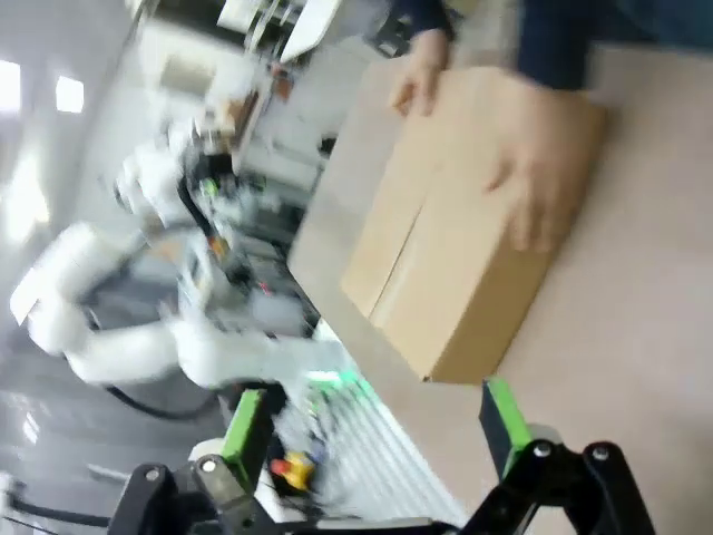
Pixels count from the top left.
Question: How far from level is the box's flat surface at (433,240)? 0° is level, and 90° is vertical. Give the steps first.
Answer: Normal (right, down, forward): x=-0.83, y=-0.23, z=-0.51
Up: x=-0.82, y=-0.23, z=-0.52
Result: 0 degrees.

